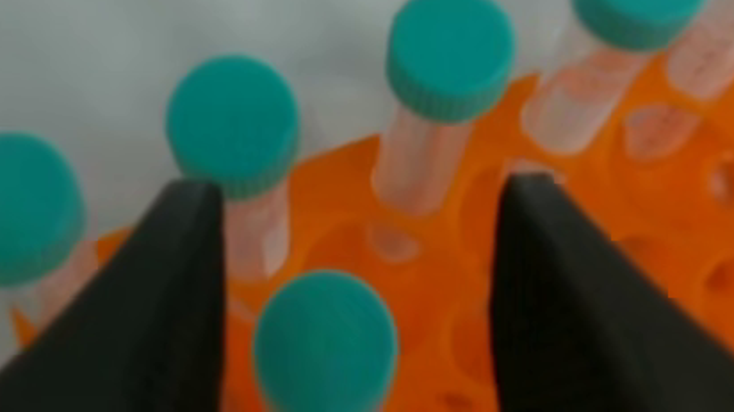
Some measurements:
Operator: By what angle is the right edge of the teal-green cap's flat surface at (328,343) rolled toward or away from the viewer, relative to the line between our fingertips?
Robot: away by 1°
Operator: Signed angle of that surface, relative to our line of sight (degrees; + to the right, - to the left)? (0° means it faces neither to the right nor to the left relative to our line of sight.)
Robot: 1
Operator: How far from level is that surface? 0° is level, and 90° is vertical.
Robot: 10°
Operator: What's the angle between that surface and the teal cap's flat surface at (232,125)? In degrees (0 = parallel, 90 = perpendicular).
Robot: 5°
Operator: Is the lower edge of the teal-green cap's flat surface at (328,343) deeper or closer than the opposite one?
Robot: closer
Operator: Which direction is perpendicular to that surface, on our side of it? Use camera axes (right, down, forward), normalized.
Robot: (0.05, -0.45, -0.89)
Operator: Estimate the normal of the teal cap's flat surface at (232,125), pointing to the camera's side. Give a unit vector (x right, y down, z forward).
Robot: (-0.04, -0.44, -0.90)
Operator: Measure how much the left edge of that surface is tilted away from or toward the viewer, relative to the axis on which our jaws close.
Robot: away by 3°
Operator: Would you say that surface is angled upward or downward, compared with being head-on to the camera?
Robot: up
